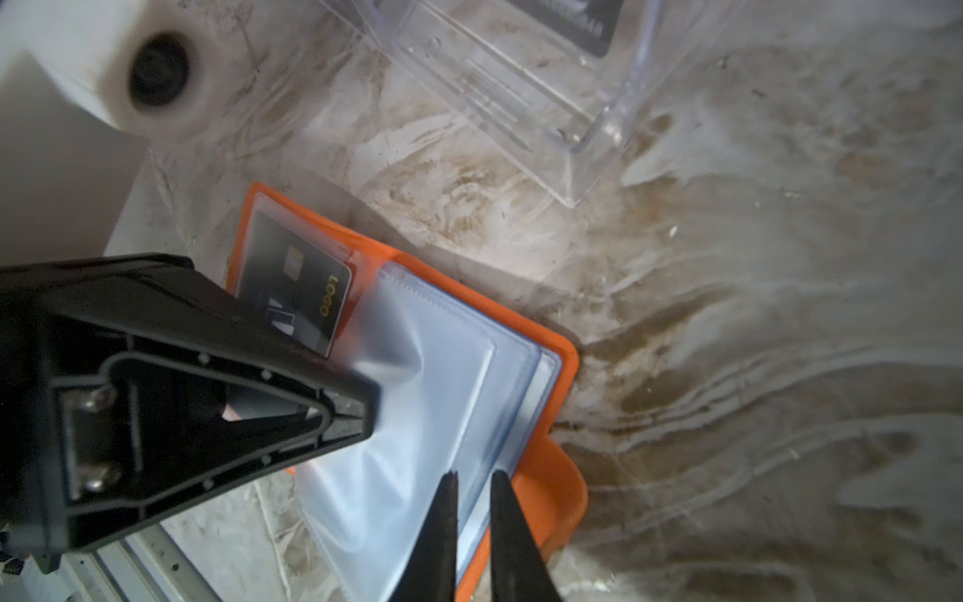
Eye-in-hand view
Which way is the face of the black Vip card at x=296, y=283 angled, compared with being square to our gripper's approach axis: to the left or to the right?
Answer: to the left
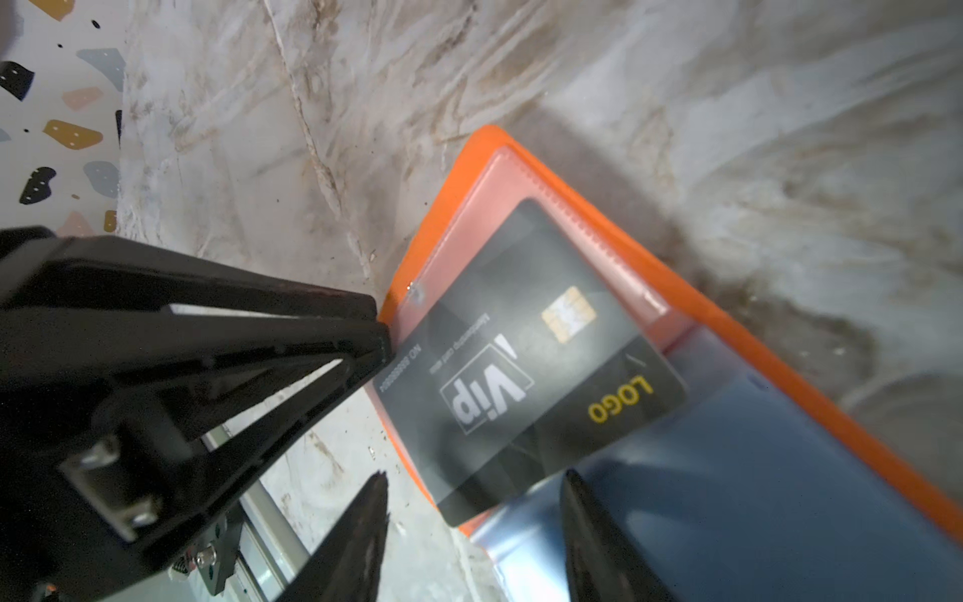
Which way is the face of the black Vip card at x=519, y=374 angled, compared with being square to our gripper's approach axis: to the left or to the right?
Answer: to the left
